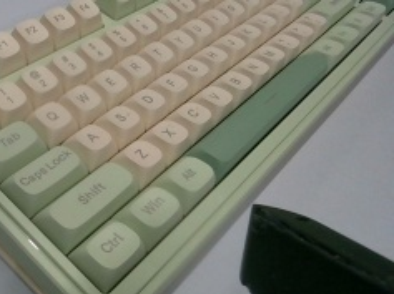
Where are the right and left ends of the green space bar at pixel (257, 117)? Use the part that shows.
(324, 56) and (201, 168)

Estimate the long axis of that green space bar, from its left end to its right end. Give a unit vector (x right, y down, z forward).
[0.48, -0.44, 0.75]

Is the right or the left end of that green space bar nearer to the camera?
left

